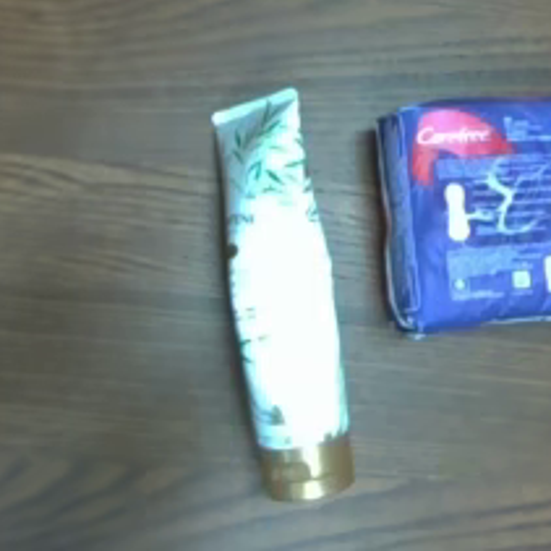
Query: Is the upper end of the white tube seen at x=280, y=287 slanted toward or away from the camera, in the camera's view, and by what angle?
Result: Toward by 4 deg
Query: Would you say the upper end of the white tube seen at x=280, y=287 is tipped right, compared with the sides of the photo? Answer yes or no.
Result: No
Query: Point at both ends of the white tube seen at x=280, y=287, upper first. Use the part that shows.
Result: x=252, y=95 and x=312, y=499
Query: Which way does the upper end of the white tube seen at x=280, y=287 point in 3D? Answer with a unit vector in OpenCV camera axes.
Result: x=-0.15, y=-0.99, z=-0.06
